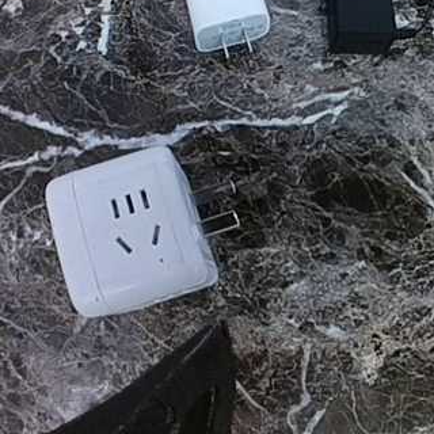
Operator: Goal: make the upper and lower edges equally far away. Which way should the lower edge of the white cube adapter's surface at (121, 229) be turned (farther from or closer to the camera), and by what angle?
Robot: Turn it farther from the camera by 7°.
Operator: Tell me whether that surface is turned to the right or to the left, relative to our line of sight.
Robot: To the left.
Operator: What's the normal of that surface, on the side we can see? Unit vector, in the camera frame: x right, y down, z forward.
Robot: x=-0.09, y=-0.14, z=-0.99
